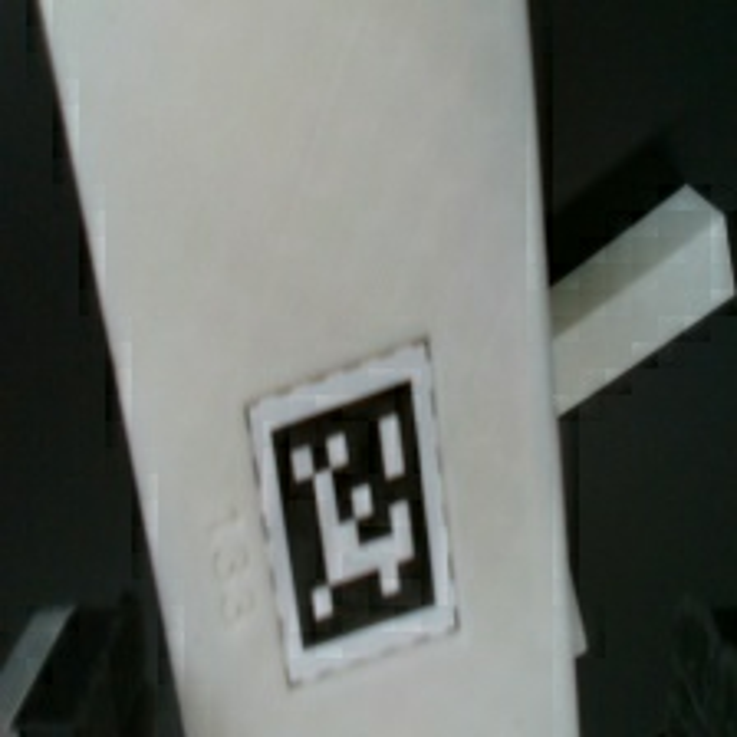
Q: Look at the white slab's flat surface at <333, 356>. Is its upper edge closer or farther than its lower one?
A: closer
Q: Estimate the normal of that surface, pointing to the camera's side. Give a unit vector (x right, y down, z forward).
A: (0.01, 0.25, -0.97)
